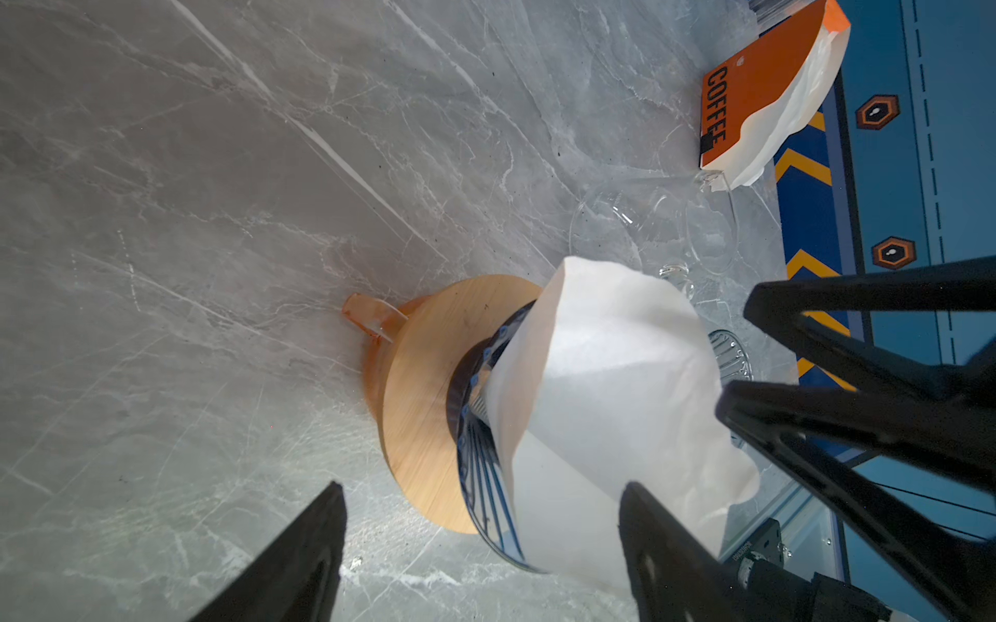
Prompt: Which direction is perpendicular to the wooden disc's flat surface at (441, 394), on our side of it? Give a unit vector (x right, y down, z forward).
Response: x=0.49, y=-0.02, z=-0.87

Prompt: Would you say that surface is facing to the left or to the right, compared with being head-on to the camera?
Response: right

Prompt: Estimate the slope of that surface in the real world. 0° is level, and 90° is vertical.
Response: 2 deg

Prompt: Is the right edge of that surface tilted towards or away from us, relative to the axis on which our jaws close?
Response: away

